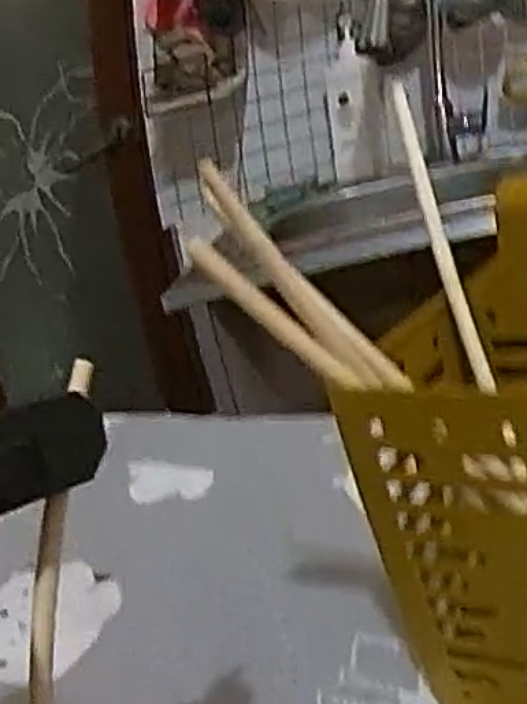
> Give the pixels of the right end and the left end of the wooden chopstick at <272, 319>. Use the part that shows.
<361, 394> and <188, 242>
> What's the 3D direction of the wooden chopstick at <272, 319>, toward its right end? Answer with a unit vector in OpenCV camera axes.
(0.78, 0.60, 0.21)
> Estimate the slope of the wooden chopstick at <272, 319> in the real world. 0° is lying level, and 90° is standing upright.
56°
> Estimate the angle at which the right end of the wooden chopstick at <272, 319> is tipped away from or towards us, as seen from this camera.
11° away
